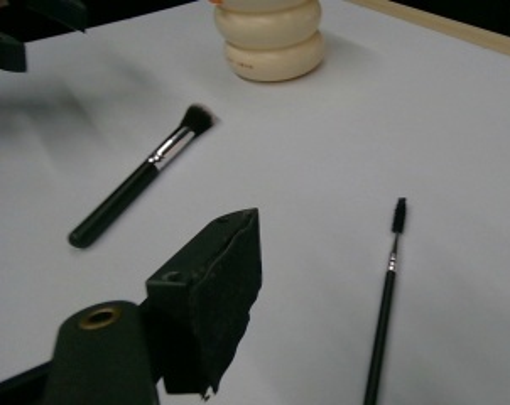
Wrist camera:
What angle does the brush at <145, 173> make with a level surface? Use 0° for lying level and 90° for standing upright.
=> 0 deg
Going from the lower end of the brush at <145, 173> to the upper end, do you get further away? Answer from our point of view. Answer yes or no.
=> Yes
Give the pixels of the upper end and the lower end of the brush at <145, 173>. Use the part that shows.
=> <207, 109> and <75, 246>
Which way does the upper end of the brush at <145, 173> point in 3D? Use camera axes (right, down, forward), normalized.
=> [0.43, -0.71, 0.56]
